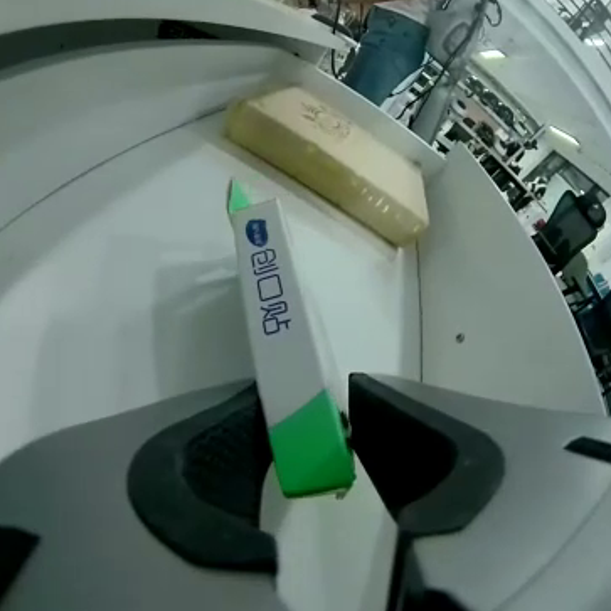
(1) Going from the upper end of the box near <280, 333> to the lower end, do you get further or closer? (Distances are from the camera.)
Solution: closer
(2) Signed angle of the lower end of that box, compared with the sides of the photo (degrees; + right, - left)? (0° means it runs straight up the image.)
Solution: 12
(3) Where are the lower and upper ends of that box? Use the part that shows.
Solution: <321, 500> and <250, 179>
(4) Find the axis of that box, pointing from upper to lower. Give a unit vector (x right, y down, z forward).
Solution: x=0.24, y=0.94, z=-0.24
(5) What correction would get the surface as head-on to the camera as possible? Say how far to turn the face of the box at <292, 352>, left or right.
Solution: turn it 7° right
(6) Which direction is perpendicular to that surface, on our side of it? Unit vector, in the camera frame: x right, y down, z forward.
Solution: x=-0.07, y=-0.24, z=-0.97
